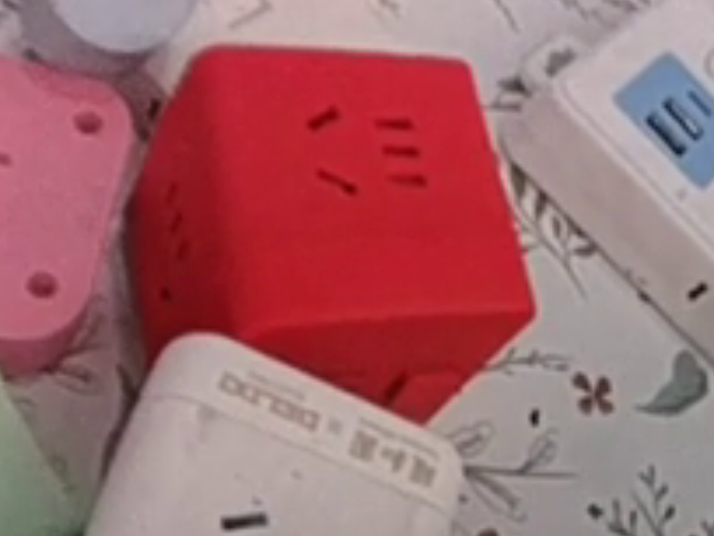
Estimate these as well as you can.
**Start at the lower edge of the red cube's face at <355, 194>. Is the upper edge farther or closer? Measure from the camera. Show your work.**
Normal (right, down, forward): (0.38, -0.49, -0.78)
Result: Farther

